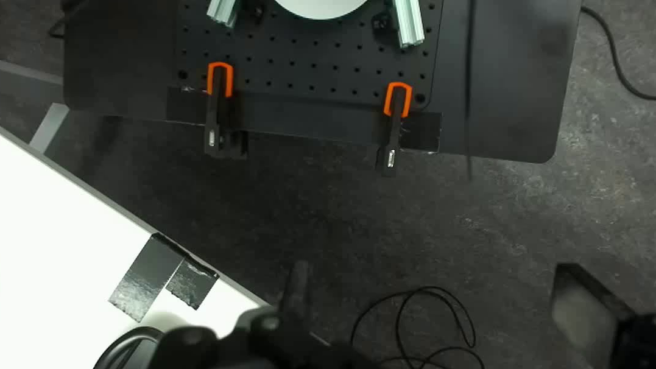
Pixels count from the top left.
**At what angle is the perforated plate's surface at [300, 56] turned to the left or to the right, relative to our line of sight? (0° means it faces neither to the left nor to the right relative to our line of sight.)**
8 degrees left

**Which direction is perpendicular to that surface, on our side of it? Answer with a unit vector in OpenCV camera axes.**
[-0.08, 0.09, -0.99]

